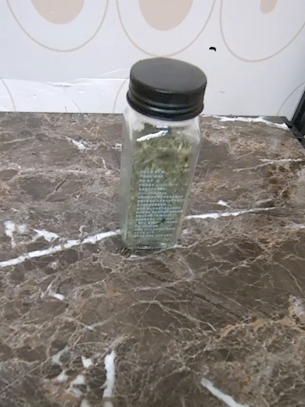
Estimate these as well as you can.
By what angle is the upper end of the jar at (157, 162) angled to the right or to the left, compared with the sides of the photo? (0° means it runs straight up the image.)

to the right by 7°

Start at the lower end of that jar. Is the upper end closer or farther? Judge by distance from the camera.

closer

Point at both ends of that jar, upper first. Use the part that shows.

(170, 58) and (146, 250)

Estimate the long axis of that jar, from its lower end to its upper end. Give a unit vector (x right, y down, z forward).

[0.11, -0.82, -0.56]

